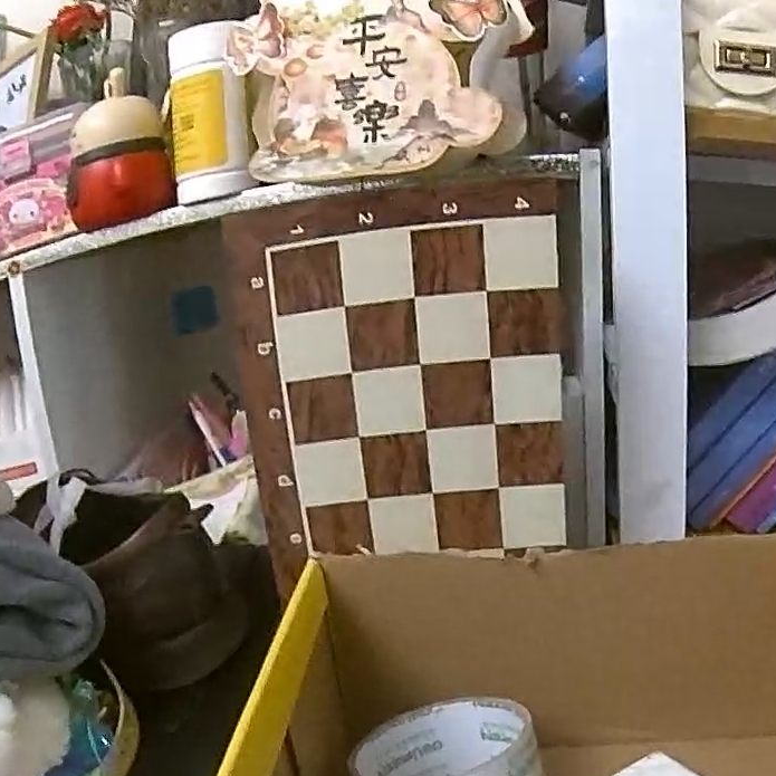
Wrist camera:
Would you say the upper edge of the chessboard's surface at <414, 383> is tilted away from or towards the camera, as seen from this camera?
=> towards
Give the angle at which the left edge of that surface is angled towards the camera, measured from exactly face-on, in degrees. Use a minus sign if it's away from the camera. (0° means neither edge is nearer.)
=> -6
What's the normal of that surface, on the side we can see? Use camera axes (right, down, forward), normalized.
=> x=-0.14, y=0.20, z=-0.97
